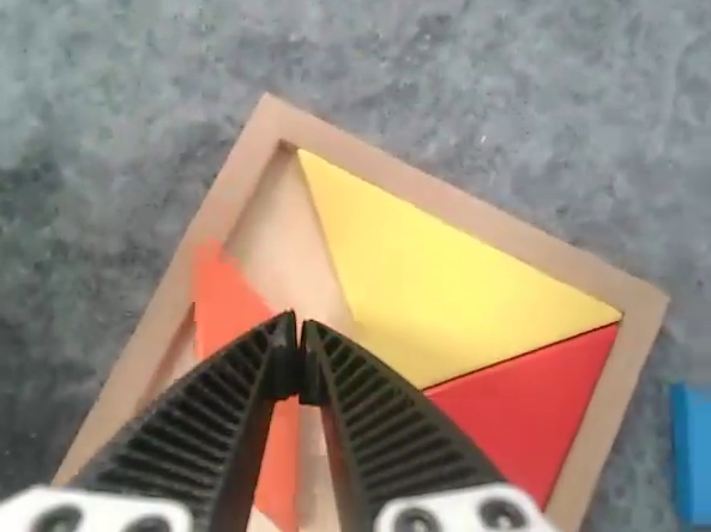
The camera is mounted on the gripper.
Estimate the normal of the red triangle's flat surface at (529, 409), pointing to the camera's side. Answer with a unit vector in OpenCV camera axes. (0.13, -0.07, -0.99)
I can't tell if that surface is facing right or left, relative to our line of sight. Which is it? right
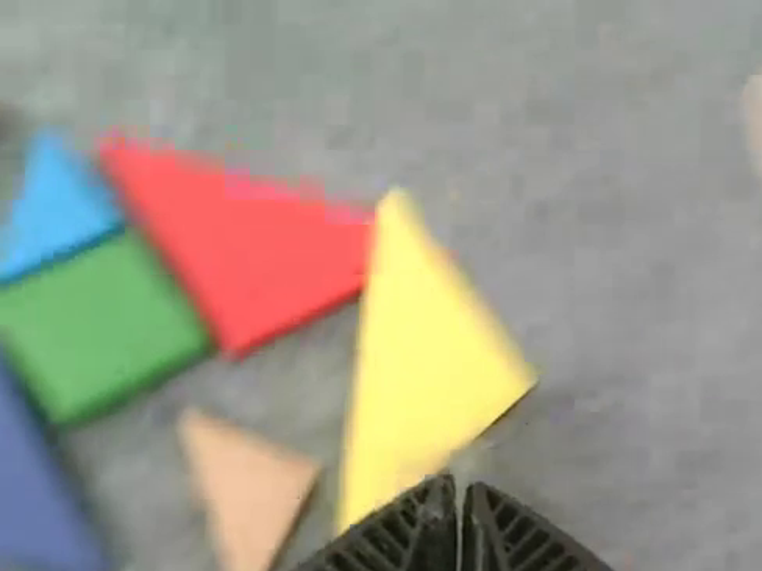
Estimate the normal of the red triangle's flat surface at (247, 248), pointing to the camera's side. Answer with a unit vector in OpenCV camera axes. (0.20, -0.47, -0.86)
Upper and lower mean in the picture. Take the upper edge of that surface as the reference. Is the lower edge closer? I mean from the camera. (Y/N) Y
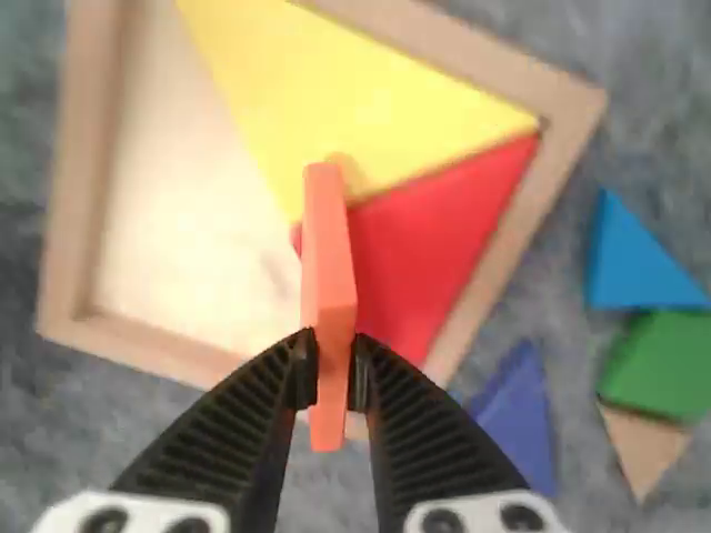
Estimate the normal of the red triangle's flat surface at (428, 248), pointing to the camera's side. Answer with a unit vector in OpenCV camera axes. (-0.02, 0.44, -0.90)
